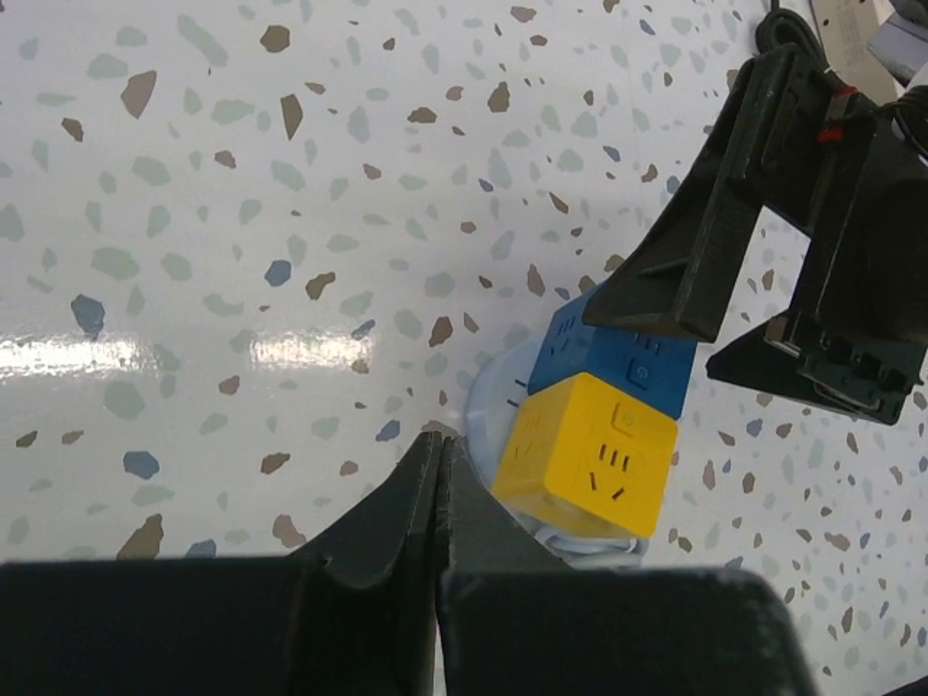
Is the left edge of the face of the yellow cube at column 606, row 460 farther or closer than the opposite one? closer
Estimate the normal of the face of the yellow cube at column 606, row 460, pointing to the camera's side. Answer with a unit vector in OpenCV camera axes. [0.30, -0.28, -0.91]
